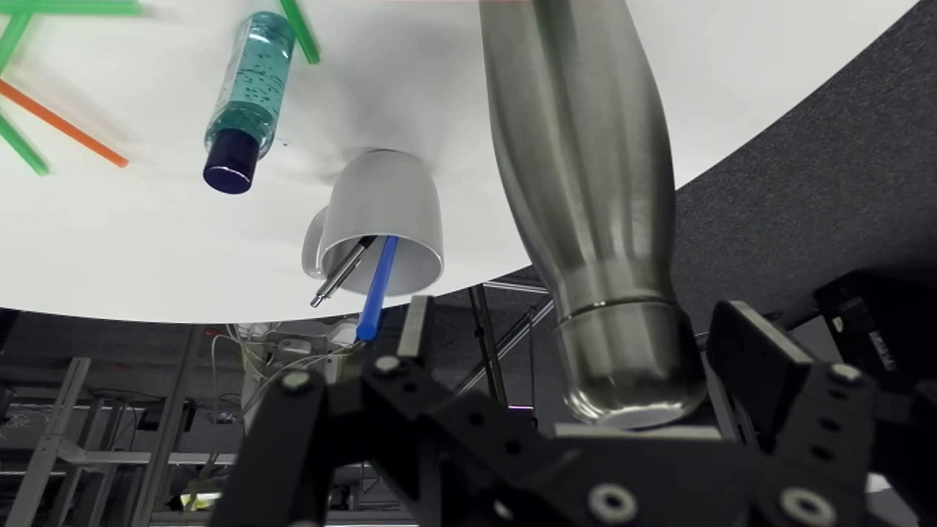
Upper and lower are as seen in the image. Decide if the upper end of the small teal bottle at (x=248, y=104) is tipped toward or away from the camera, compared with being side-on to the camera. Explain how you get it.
Ends: upper (x=274, y=12); lower (x=223, y=192)
Axis, lower to upper (right, down, forward): x=0.00, y=-0.87, z=0.49
Result: away
